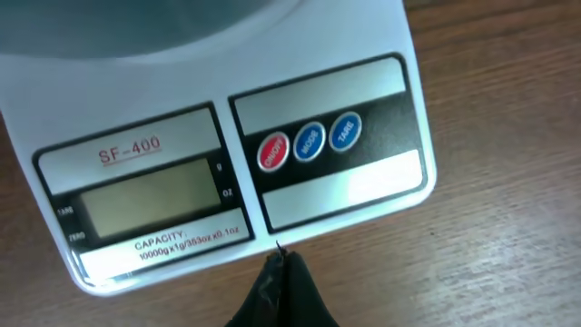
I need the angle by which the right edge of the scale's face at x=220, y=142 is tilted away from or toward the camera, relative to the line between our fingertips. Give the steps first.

Normal (right, down, forward): x=0.08, y=0.14, z=-0.99
Line between the fingertips: x=1.00, y=0.01, z=0.00
Result: 5° away

